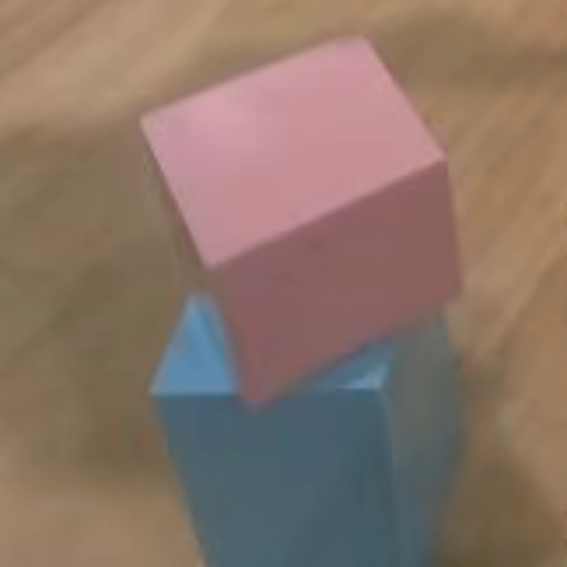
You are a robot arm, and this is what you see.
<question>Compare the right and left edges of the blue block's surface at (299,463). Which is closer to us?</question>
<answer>Right.</answer>
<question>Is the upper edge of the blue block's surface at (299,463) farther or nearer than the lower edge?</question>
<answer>Nearer.</answer>
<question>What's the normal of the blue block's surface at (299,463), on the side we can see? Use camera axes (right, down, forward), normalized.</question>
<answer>(-0.22, 0.80, -0.56)</answer>
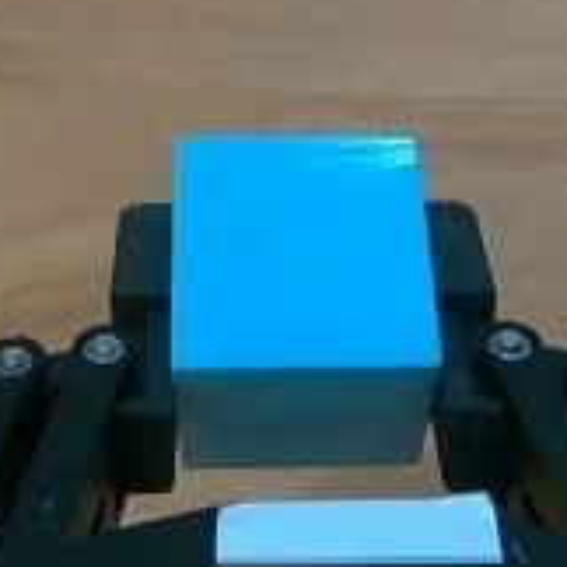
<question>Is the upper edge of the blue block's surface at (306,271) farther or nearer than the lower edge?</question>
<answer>Farther.</answer>
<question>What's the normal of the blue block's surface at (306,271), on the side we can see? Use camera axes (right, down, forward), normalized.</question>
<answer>(-0.01, -0.56, -0.83)</answer>
